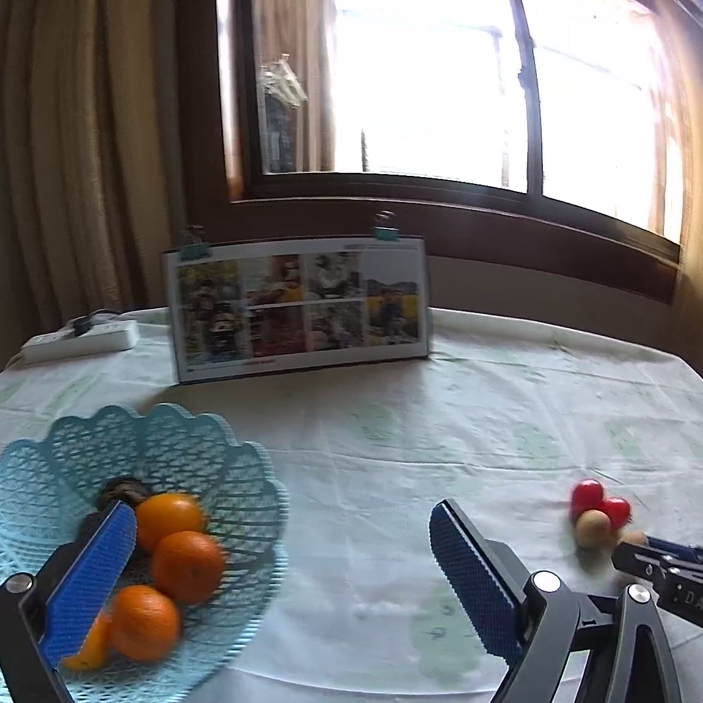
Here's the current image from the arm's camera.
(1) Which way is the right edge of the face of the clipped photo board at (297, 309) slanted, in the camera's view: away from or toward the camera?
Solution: Away
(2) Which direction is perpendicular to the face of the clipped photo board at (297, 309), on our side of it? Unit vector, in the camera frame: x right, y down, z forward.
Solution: (0.30, 0.11, -0.95)
